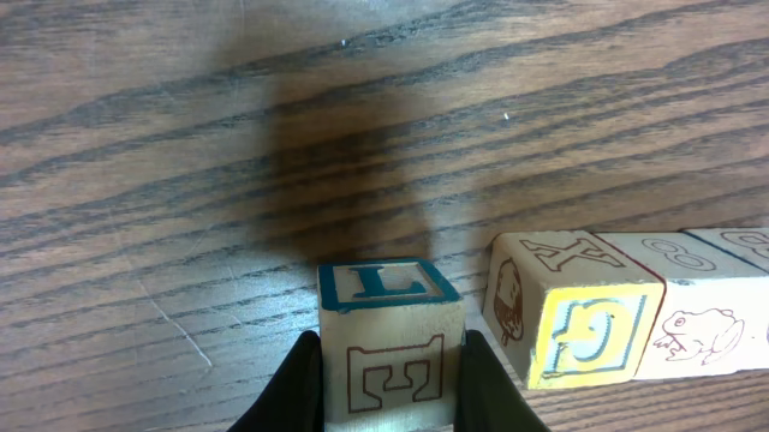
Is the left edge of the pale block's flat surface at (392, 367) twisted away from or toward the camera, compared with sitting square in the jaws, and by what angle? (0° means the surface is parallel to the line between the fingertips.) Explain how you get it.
Normal (right, down, forward): x=0.16, y=0.19, z=-0.97
Line between the fingertips: x=1.00, y=0.01, z=0.00
Result: 10° toward
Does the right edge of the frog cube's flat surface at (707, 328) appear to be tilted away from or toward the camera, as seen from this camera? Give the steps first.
Normal (right, down, forward): x=0.14, y=0.34, z=-0.93
Result: Away
